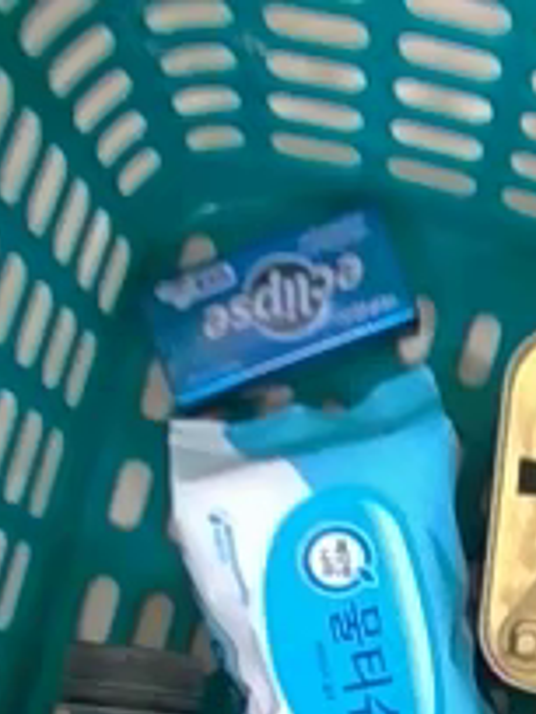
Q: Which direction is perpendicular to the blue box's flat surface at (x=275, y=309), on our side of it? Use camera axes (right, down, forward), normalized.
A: [-0.11, -0.30, -0.95]
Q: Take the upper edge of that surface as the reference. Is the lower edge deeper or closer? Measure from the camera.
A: closer
